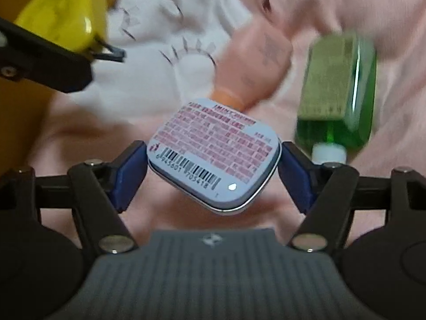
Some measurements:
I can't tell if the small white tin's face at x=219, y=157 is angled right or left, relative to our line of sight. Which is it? left
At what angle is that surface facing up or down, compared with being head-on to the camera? up by 31 deg
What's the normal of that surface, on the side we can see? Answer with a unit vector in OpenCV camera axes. [-0.16, -0.51, -0.85]
